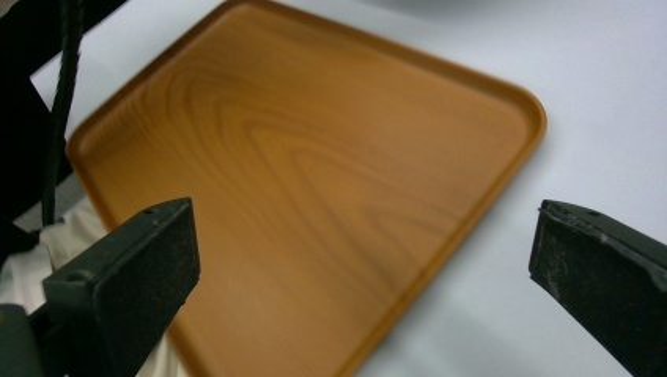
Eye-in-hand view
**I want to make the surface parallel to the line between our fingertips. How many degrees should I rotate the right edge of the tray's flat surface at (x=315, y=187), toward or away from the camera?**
Turn it away from the camera by 18°.

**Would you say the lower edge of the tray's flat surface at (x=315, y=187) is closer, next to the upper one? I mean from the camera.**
Yes.

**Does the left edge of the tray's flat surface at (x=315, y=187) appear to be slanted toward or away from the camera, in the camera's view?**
Away.

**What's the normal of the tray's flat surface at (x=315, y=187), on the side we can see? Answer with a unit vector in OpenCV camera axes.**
x=-0.31, y=-0.47, z=-0.83

